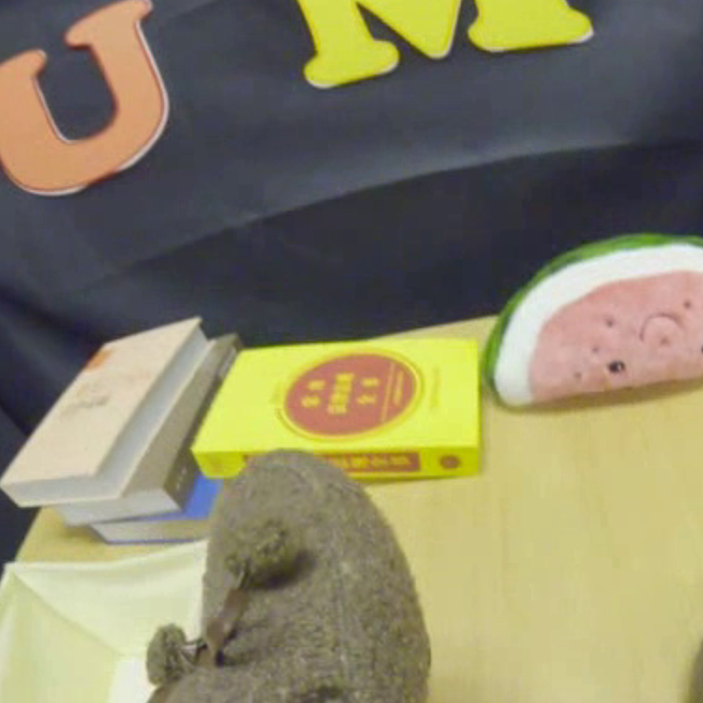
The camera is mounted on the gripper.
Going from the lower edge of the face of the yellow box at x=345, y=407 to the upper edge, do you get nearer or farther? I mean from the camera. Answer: farther
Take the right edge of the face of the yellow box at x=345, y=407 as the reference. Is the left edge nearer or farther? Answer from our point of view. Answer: farther
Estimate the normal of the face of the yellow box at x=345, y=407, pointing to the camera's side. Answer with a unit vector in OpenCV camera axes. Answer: x=-0.13, y=-0.81, z=-0.57
